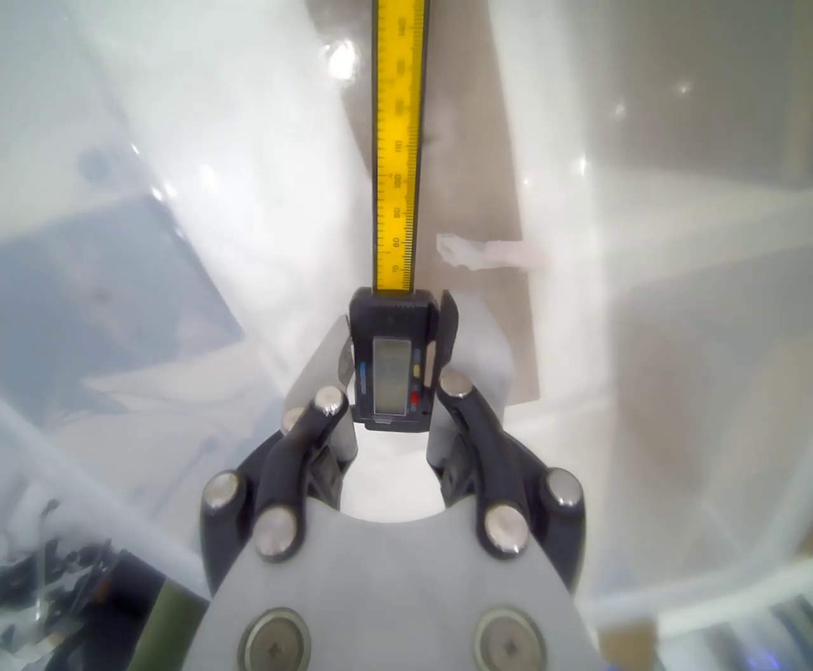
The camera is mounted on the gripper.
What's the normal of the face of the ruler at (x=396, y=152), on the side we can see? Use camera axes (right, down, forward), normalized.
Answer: x=-0.03, y=0.50, z=-0.87
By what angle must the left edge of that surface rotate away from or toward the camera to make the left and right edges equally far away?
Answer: turn it toward the camera by 4 degrees
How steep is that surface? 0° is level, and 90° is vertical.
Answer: 2 degrees
